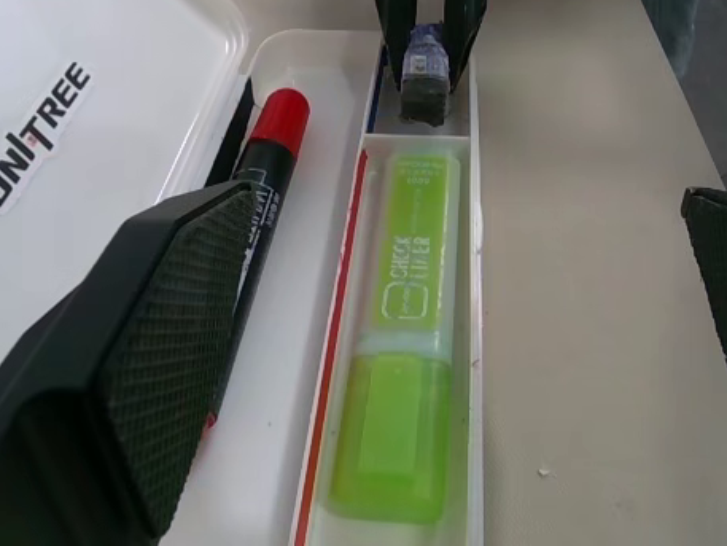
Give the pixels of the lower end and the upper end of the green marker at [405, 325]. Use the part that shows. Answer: [382, 520] and [424, 152]
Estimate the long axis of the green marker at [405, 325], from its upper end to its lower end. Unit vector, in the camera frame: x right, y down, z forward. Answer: x=-0.14, y=0.83, z=-0.54
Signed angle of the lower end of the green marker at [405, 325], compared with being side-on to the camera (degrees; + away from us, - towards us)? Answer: -31
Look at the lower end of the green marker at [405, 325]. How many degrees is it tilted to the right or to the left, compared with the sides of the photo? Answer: Left by 6 degrees
